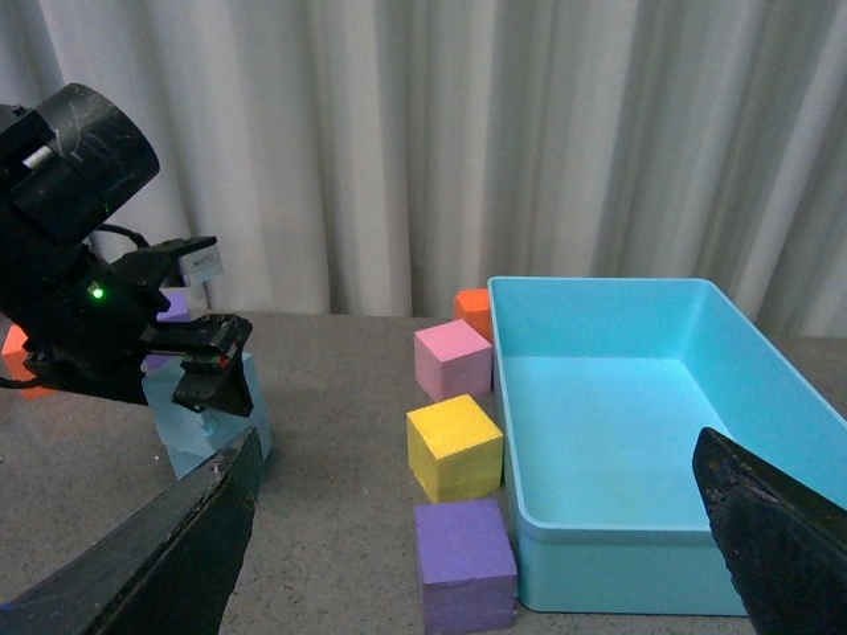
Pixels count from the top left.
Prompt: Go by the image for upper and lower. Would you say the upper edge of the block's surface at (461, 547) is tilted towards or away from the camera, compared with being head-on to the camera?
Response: away from the camera

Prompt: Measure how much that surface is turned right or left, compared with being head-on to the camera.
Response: right by 4°

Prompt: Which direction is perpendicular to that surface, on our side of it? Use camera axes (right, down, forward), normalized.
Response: (0.01, -0.87, -0.50)

